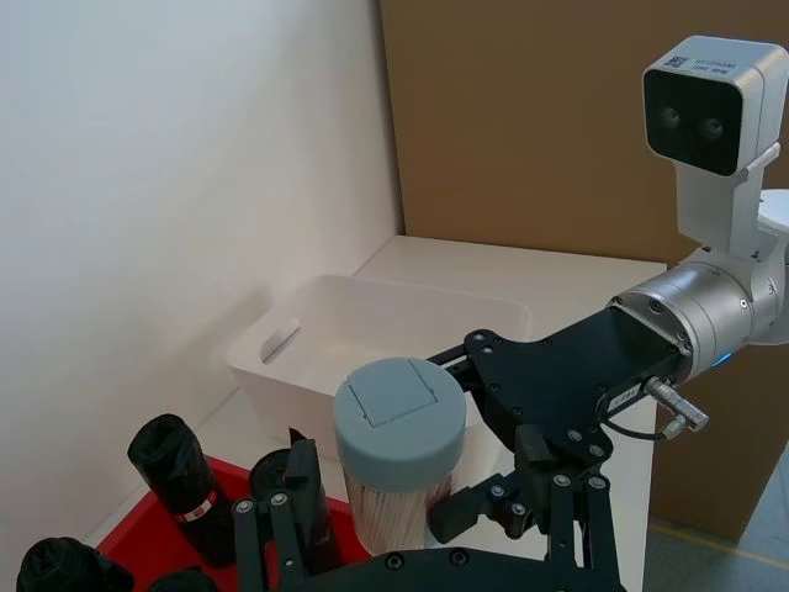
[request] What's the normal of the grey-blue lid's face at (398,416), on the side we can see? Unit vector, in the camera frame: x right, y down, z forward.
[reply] [-0.07, -0.73, -0.68]
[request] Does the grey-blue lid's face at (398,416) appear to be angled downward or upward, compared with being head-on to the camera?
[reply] up
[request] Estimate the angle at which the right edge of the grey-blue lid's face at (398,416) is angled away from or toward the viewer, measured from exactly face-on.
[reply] 4 degrees toward
